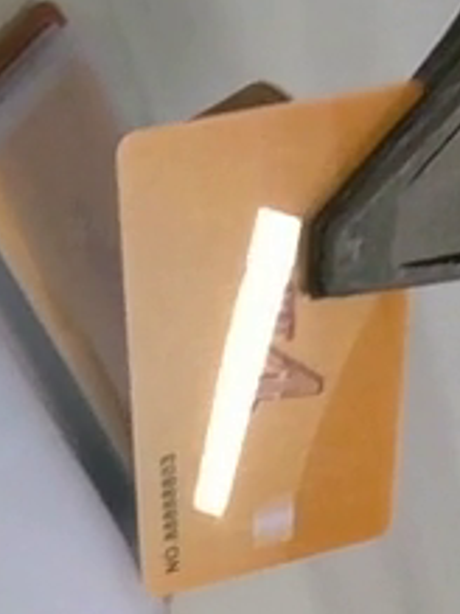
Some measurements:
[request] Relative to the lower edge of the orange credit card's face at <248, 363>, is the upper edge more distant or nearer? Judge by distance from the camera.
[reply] nearer
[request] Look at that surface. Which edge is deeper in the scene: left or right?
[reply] right
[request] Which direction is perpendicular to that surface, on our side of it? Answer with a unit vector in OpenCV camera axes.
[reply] [0.45, 0.30, -0.84]
